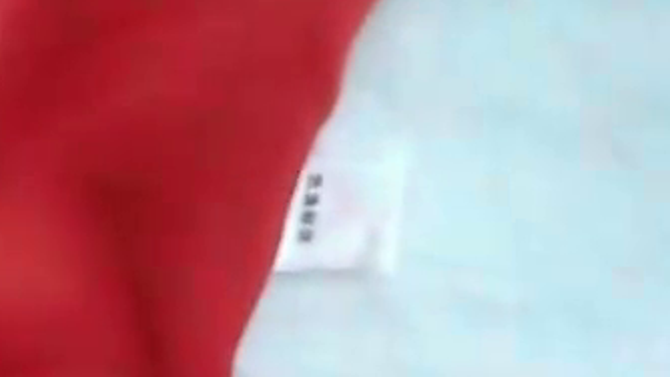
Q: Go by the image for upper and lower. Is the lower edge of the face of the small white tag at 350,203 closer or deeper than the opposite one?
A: Deeper.
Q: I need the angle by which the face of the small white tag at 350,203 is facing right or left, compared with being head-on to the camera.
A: 8° right.
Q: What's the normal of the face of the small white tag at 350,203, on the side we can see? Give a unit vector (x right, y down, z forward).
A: [0.12, 0.15, -0.98]
